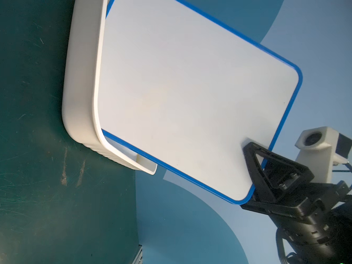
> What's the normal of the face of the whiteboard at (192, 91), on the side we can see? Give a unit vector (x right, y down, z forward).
[0.42, -0.18, -0.89]
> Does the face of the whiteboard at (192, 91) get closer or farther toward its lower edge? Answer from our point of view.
closer
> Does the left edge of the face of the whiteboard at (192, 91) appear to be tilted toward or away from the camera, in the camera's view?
toward
